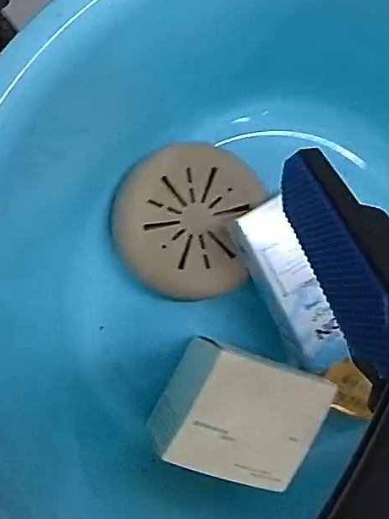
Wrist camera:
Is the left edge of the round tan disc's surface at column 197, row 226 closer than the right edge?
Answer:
Yep
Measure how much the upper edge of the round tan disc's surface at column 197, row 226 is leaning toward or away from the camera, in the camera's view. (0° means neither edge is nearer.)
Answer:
Away by 3 degrees
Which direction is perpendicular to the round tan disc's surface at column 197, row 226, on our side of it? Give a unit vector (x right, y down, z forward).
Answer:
(0.18, 0.00, -0.98)
